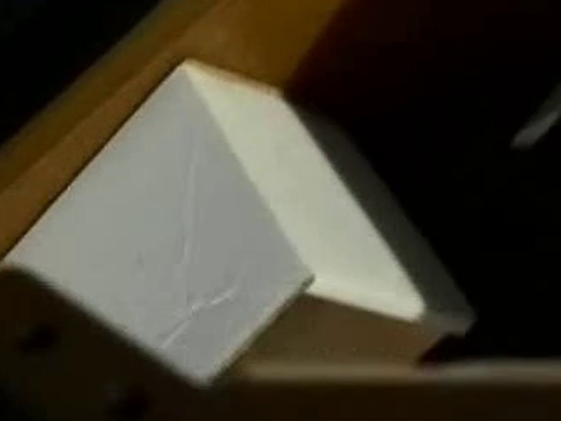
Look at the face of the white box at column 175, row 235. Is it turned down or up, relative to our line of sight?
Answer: up
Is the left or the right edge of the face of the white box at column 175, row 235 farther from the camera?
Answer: the left edge
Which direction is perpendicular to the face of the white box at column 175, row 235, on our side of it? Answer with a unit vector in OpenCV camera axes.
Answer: [-0.61, -0.17, -0.78]
